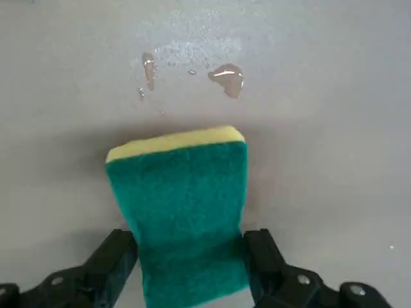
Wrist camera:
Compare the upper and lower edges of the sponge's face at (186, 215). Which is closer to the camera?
upper

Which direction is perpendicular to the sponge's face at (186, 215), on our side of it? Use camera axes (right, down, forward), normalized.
(0.14, 0.26, -0.96)

